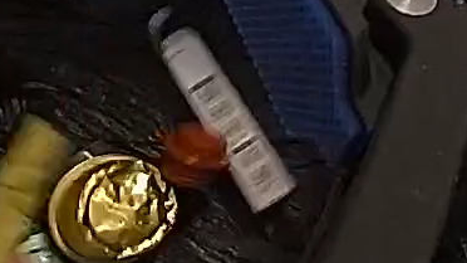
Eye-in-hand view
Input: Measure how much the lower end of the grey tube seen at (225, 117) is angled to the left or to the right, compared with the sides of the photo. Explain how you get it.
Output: Ends: lower (278, 200); upper (170, 32)
Result: 33 deg right
